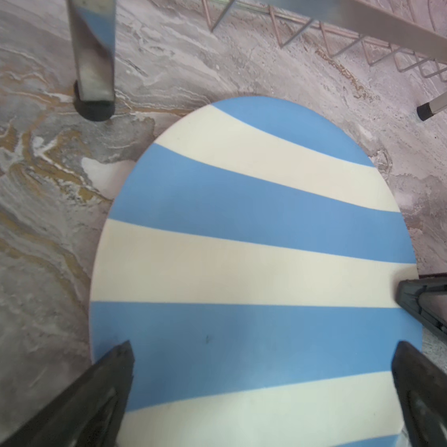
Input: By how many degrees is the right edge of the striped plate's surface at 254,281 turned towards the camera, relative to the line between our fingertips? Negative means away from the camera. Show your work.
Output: Normal (right, down, forward): [0.37, -0.17, -0.91]
Line between the fingertips: [0.99, 0.00, -0.13]
Result: -29
